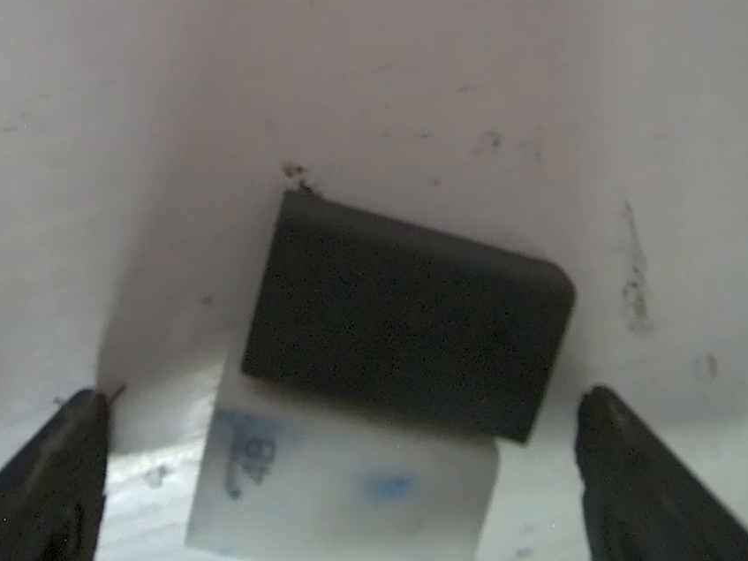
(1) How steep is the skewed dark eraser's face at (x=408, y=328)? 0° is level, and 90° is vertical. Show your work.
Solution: Normal (right, down, forward): (0.08, 0.42, -0.90)
Up: (0.07, 0.45, -0.89)
Result: 2 degrees
